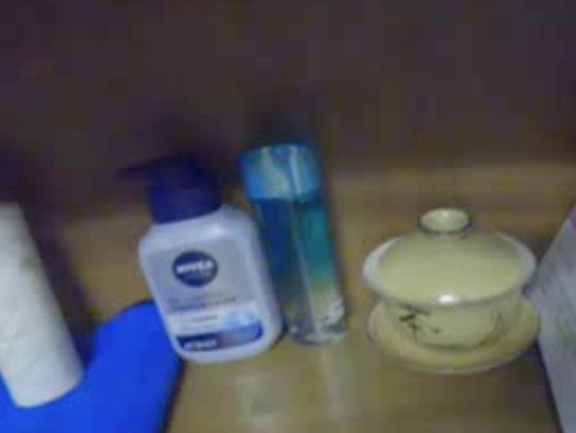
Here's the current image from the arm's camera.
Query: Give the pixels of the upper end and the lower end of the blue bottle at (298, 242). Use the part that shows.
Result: (272, 143) and (323, 343)
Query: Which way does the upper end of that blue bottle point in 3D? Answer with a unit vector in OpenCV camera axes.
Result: [-0.21, -0.91, -0.36]
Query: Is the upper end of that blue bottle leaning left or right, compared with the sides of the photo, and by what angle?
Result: left by 14°
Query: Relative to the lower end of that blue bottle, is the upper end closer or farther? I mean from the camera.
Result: closer
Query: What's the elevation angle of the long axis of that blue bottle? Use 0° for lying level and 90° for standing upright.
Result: 87°
